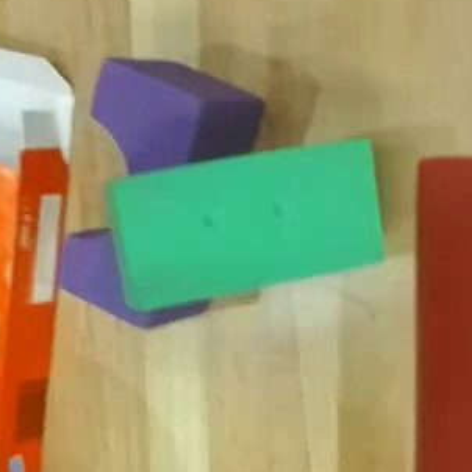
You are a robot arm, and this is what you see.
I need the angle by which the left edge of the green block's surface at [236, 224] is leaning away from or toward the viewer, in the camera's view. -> Toward by 9 degrees
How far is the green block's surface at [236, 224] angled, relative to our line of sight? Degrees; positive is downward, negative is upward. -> -2
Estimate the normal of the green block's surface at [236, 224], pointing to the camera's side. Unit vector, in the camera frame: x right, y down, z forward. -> [0.16, -0.03, -0.99]
